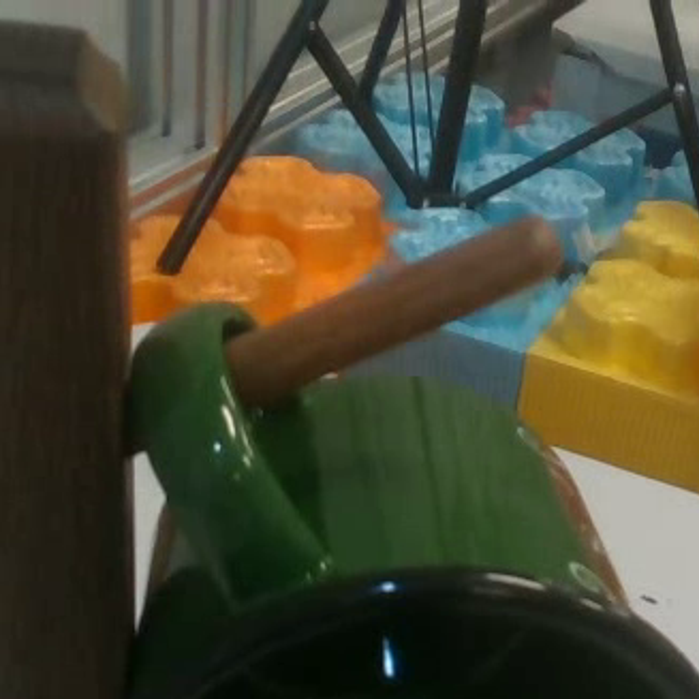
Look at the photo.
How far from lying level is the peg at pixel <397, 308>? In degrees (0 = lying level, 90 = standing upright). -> 36 deg
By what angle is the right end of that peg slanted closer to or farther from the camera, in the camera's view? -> closer by 18 deg
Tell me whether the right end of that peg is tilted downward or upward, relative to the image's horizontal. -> up
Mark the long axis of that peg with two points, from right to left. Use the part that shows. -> <557, 234> and <236, 383>
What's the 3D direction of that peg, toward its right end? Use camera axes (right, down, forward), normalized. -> [0.85, -0.40, -0.34]
